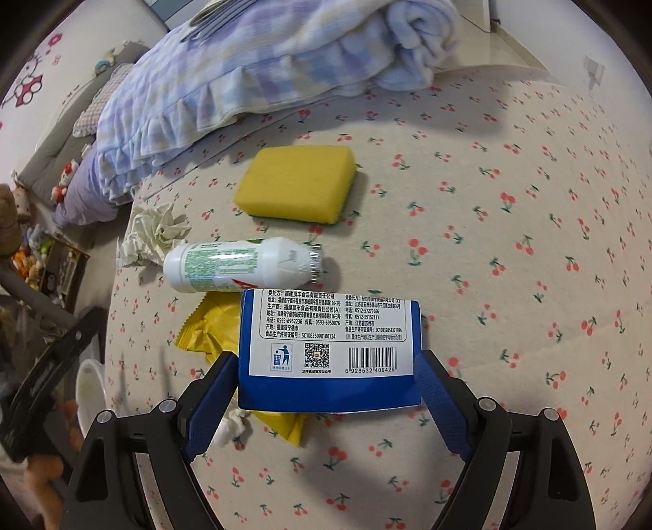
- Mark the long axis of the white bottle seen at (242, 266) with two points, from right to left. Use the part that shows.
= (321, 263) and (163, 270)
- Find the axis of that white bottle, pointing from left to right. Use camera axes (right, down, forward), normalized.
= (1.00, -0.02, -0.06)
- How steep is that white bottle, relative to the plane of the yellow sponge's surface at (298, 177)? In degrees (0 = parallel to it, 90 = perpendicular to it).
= 14 degrees
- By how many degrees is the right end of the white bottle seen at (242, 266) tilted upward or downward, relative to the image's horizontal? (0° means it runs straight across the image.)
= up by 2 degrees
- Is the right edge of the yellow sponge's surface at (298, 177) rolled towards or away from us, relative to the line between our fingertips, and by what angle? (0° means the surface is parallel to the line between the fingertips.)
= towards by 17 degrees
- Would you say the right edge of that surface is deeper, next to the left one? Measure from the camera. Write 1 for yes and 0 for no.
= 0
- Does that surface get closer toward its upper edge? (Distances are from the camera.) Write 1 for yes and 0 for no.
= 0
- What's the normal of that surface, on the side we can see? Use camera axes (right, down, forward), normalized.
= (-0.30, -0.31, -0.90)
